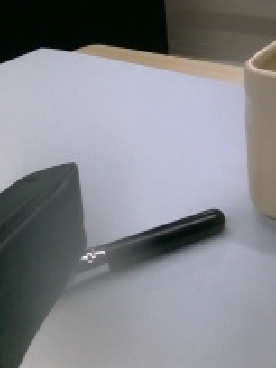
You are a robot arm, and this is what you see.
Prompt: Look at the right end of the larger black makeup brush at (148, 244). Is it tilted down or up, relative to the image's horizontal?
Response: Up

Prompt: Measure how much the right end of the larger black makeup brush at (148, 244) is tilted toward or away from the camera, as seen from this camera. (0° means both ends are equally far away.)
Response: Away from the camera by 5 degrees

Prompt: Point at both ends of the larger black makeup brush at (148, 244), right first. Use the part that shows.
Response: (225, 218) and (63, 273)

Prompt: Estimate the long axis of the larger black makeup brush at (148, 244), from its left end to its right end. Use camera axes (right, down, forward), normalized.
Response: [0.96, -0.28, 0.09]

